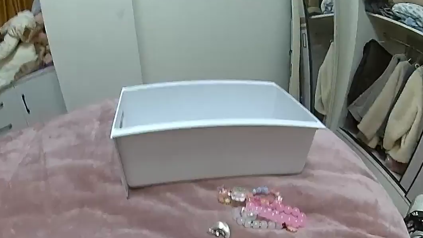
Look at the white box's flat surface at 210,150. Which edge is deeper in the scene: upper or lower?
the lower edge

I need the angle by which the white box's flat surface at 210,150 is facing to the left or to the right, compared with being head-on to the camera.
14° to the right

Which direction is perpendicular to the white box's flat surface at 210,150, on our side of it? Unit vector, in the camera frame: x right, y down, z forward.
[0.20, 0.52, -0.83]

